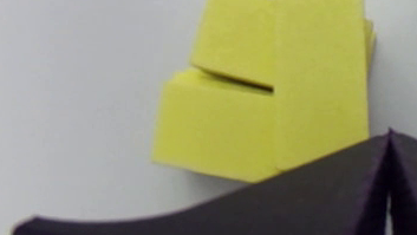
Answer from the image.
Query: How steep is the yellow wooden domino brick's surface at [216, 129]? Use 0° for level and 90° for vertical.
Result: 3°
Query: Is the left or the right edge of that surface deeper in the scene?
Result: Left
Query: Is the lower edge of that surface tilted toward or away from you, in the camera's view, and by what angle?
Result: Toward by 7°
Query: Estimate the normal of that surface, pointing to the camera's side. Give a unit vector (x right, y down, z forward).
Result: (-0.33, -0.14, -0.93)
